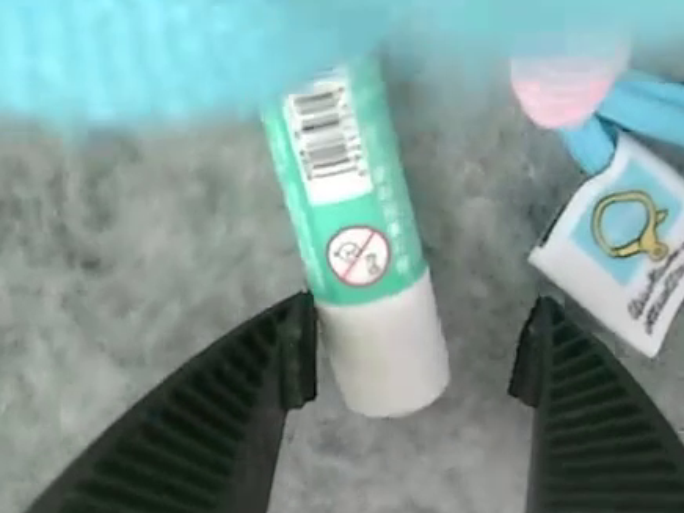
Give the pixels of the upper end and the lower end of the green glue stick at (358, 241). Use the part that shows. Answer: (319, 70) and (398, 416)
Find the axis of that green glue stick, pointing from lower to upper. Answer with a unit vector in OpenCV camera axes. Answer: x=-0.22, y=-0.93, z=-0.30
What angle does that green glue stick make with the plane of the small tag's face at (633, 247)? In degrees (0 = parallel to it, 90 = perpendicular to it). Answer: 1°
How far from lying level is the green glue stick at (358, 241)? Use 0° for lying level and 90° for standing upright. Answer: 4°
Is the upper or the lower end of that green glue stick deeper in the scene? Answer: lower
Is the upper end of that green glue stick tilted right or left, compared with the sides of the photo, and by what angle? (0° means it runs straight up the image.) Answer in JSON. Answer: {"direction": "left", "degrees": 13}
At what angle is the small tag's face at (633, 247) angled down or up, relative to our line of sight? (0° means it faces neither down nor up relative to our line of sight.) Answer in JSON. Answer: {"direction": "down", "degrees": 19}
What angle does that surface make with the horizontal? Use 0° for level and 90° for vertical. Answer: 3°
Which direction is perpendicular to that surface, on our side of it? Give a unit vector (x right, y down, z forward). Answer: x=0.02, y=0.32, z=-0.95
